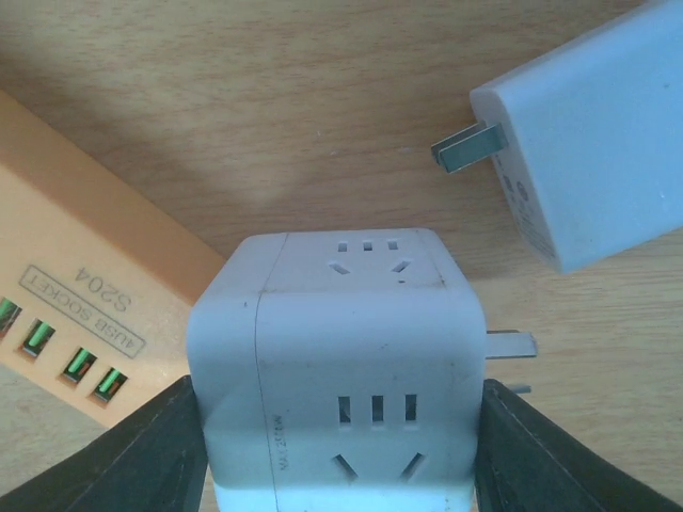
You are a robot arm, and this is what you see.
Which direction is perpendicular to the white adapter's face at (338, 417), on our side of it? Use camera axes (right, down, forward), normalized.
(-0.01, 0.28, -0.96)
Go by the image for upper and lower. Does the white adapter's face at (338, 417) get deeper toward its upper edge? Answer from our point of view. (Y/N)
N
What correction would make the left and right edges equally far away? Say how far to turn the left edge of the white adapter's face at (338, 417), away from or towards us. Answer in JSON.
{"turn": "towards", "degrees": 1}
